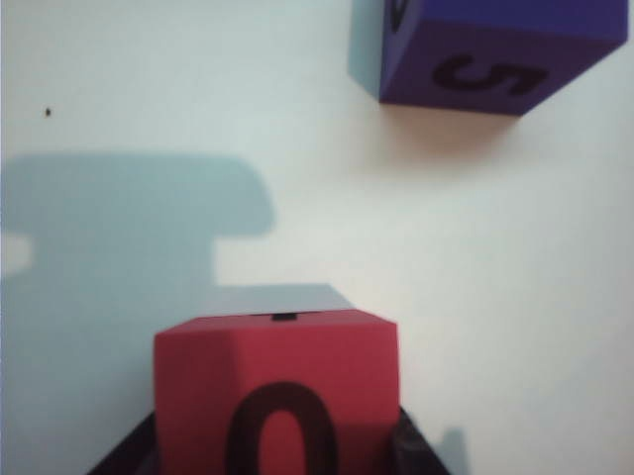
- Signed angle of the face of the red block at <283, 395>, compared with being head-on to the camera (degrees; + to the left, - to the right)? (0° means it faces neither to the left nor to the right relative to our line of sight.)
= 0
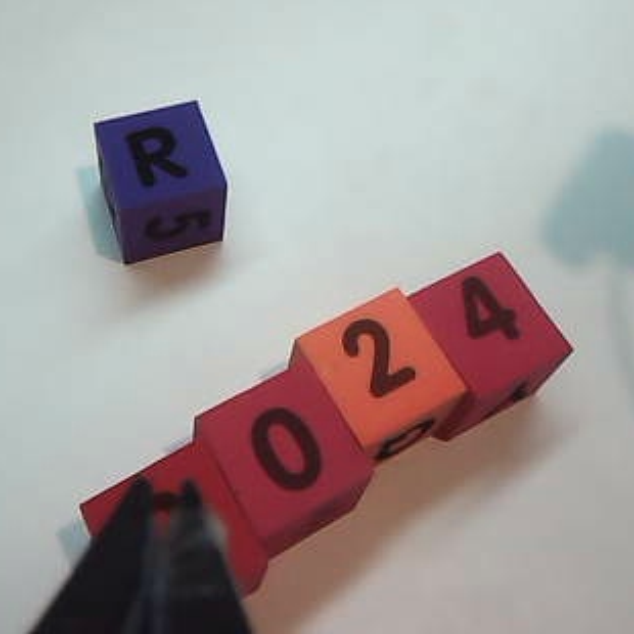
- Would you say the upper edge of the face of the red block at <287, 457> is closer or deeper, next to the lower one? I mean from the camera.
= deeper
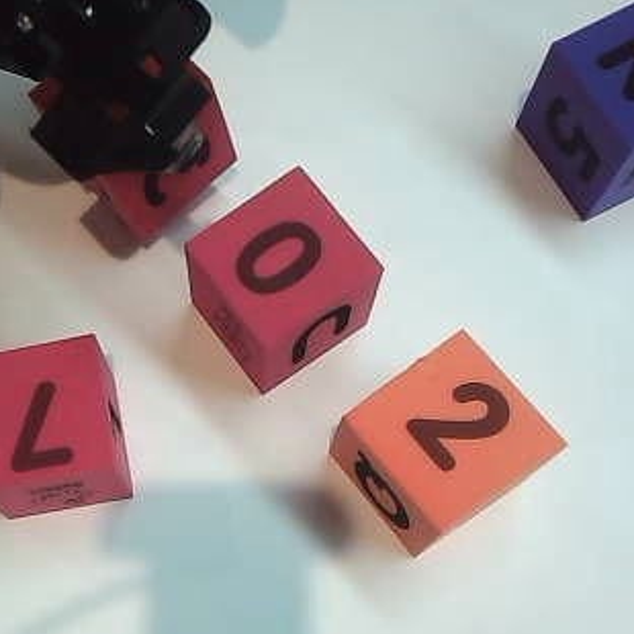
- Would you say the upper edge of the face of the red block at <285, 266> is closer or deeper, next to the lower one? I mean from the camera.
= deeper
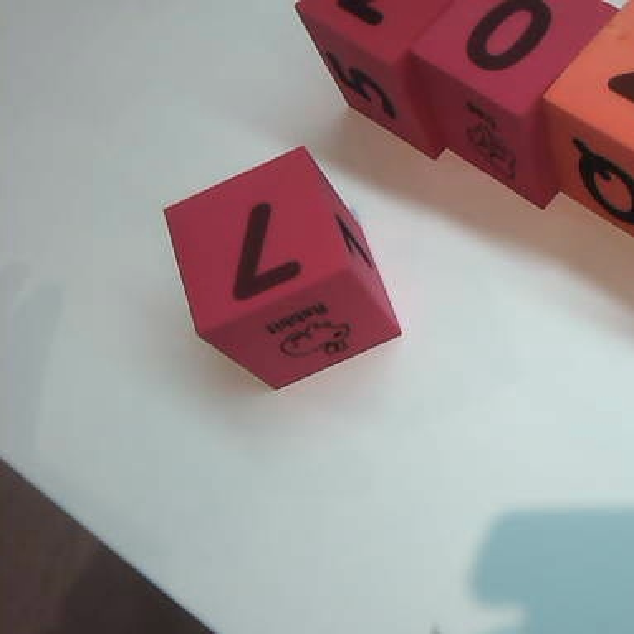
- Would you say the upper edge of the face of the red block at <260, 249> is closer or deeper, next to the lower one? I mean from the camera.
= deeper
